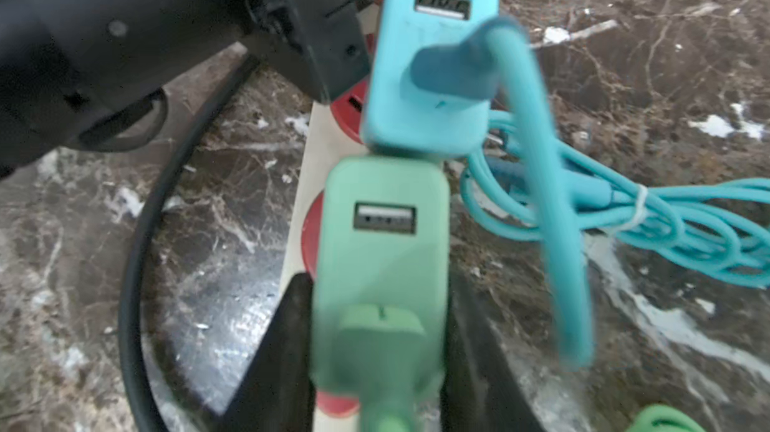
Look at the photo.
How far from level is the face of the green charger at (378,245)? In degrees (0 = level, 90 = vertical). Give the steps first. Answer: Normal (right, down, forward): [0.02, 0.04, -1.00]
Up: [-0.08, 0.08, -0.99]
Result: 6 deg.
